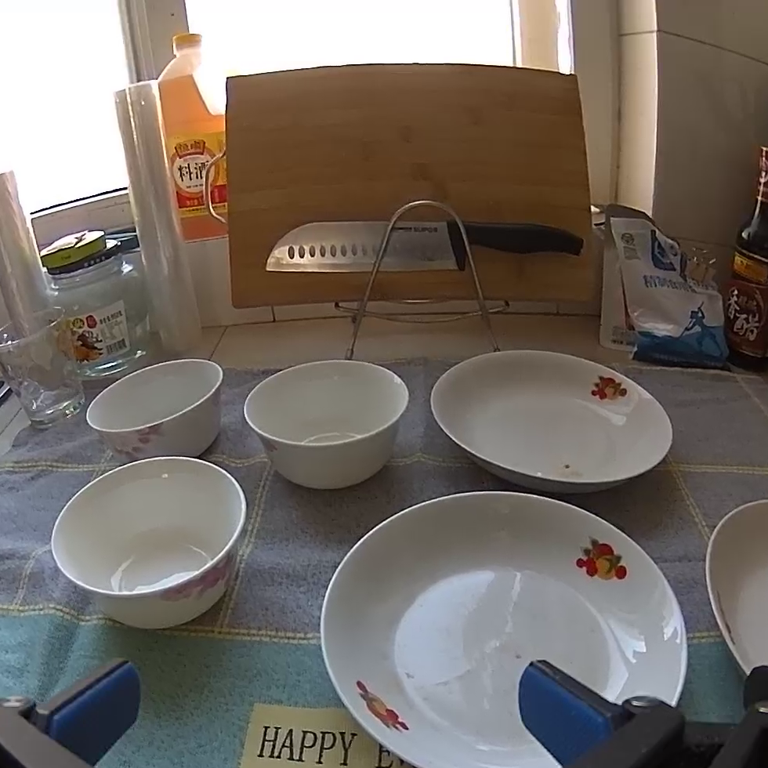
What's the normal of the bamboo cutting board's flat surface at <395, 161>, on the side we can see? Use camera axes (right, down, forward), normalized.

[-0.01, 0.11, -0.99]

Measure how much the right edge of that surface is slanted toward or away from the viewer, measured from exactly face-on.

away from the viewer by 1 deg

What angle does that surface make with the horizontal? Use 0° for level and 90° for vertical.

67 deg

